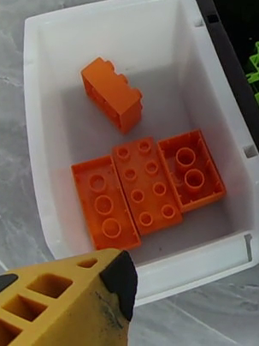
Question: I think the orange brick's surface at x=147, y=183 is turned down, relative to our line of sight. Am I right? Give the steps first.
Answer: Normal (right, down, forward): x=-0.12, y=-0.27, z=-0.96
Result: No.

